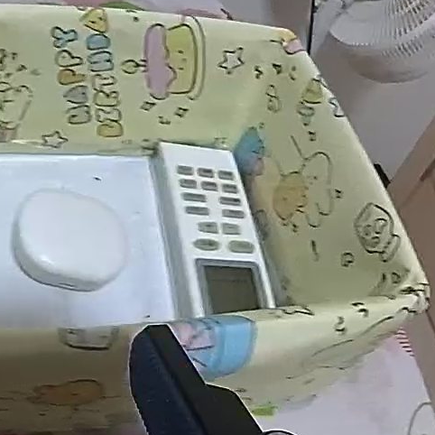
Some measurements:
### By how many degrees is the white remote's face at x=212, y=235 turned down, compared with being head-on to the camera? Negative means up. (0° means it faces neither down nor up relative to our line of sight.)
-38

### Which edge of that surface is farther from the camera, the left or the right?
right

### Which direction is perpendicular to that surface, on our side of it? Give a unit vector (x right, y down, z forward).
[0.38, -0.59, -0.71]

